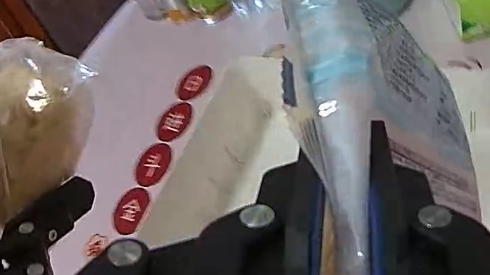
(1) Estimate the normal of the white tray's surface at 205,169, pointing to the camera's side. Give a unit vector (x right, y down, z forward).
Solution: [0.79, 0.08, -0.61]
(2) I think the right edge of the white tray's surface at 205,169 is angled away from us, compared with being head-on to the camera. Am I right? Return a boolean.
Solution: True
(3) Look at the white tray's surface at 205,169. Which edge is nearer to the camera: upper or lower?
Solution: Upper
